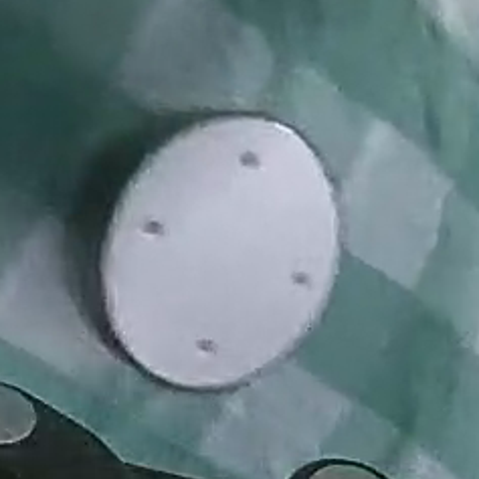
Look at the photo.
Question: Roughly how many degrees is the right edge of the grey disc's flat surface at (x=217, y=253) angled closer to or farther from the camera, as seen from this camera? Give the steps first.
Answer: Normal (right, down, forward): [0.47, 0.15, -0.87]
Result: Farther by 27°.

